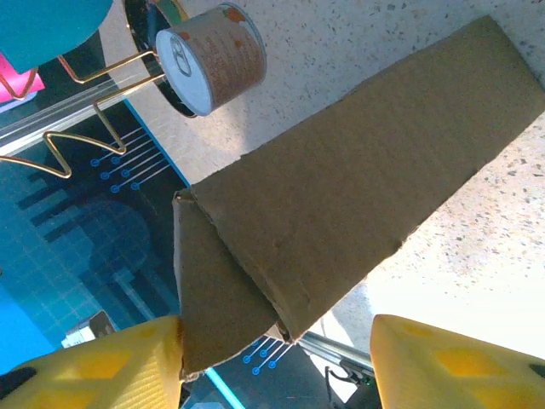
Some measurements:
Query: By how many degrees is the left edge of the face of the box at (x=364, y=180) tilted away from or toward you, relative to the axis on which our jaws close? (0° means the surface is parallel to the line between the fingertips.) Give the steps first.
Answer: Normal (right, down, forward): [0.31, -0.19, -0.93]
Line between the fingertips: [1.00, -0.01, -0.01]
Result: toward by 19°
